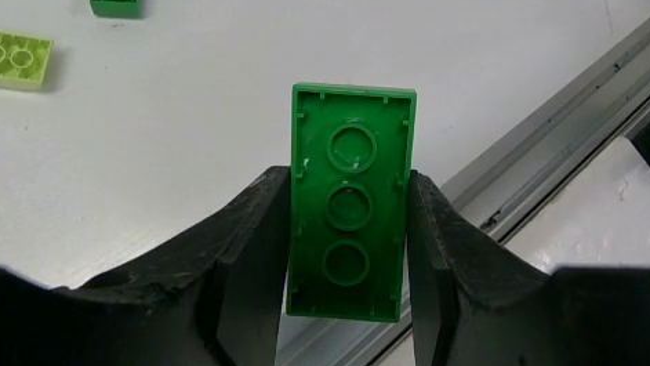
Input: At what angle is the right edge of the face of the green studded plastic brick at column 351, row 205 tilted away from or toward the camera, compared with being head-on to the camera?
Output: 3° toward the camera
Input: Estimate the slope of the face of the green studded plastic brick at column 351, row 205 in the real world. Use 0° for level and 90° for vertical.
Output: 32°
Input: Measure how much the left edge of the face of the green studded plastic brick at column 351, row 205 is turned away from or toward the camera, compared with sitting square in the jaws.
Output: 1° away from the camera
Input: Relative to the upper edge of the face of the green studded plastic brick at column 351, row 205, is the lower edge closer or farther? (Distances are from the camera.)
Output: Farther
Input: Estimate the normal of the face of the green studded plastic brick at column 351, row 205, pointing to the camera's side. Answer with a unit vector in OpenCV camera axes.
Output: x=-0.10, y=0.26, z=-0.96
